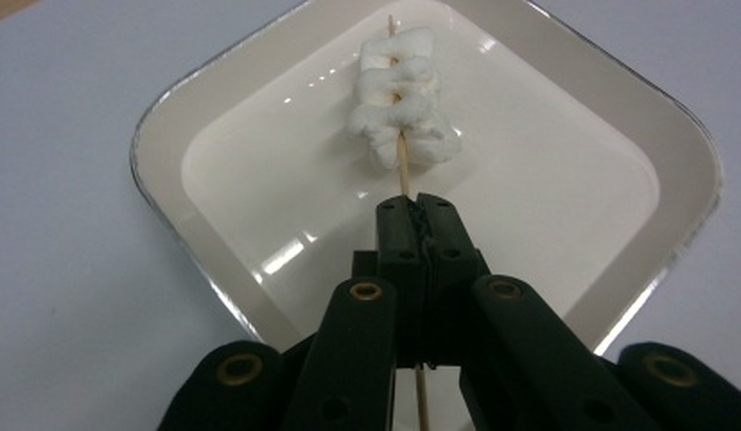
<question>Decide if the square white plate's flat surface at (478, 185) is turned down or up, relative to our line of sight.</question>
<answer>up</answer>
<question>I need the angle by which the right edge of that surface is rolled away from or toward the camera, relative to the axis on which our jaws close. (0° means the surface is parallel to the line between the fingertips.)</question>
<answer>1° toward</answer>
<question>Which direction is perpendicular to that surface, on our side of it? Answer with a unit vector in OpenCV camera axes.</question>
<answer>(-0.02, -0.36, -0.93)</answer>
